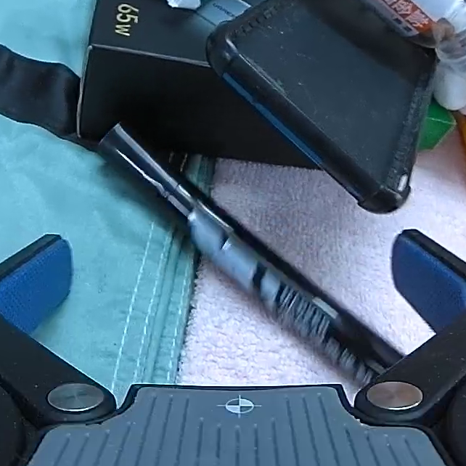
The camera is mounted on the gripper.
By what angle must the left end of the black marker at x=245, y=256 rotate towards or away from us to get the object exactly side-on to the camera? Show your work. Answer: Ends: left x=110, y=130; right x=385, y=376
Axis, right to left (right, down, forward): [-0.73, -0.66, 0.20]
Result: Turn it 10° towards us
